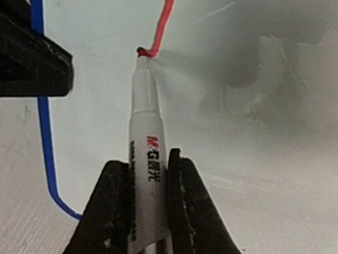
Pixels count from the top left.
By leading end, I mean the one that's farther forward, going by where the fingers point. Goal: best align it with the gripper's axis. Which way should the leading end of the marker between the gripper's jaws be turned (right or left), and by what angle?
turn it 1 degree right
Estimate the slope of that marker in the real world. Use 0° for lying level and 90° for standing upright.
35 degrees
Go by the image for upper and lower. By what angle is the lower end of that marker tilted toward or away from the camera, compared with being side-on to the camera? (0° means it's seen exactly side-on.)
48 degrees toward the camera
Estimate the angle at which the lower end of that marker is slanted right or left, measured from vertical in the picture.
1 degree right
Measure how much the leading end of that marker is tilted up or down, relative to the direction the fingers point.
6 degrees down
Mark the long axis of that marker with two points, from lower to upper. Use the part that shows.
(x=149, y=253) and (x=145, y=48)
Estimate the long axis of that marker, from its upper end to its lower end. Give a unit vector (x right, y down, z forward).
[0.06, 0.67, -0.74]
